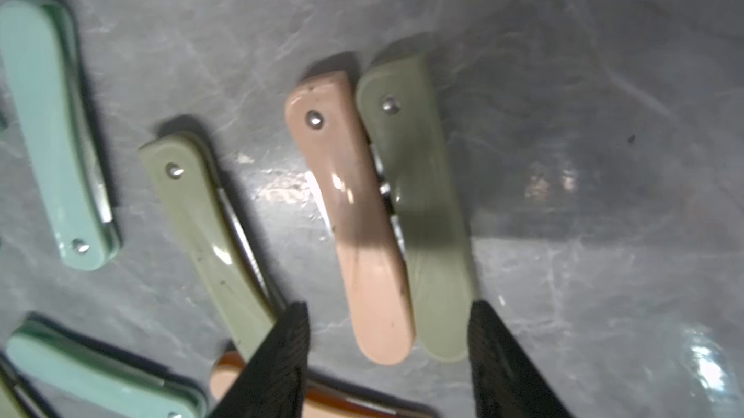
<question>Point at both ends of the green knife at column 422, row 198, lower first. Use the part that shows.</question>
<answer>column 460, row 360 and column 390, row 61</answer>
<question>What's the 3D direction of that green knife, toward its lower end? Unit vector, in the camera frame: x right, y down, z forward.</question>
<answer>(0.26, 0.87, 0.43)</answer>
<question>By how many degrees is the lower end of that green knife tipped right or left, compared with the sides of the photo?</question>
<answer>Right by 13 deg</answer>
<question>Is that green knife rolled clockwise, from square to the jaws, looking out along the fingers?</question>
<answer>No</answer>
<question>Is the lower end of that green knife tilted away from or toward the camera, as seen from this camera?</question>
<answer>Away from the camera</answer>
